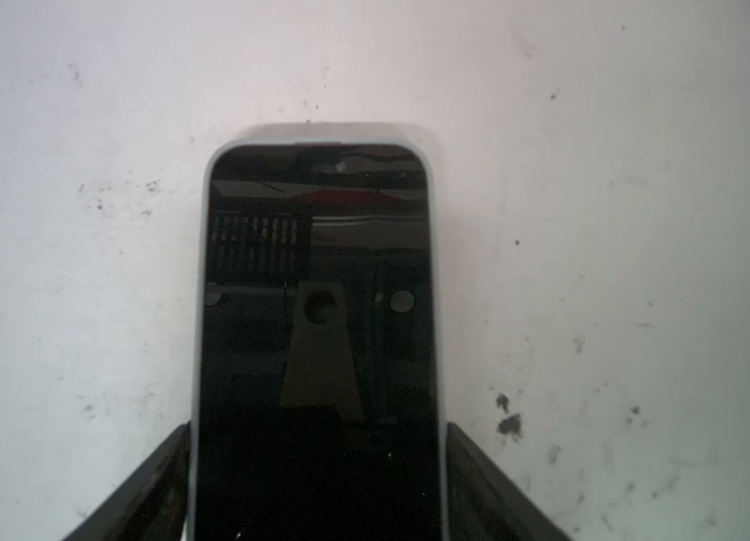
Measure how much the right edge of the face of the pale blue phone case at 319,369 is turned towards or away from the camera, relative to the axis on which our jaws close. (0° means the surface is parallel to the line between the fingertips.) Towards by 1 degree.
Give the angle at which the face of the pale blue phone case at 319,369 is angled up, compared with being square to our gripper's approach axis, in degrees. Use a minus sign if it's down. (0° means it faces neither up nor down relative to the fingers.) 34
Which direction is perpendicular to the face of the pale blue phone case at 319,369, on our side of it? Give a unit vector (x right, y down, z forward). x=0.17, y=-0.12, z=-0.98
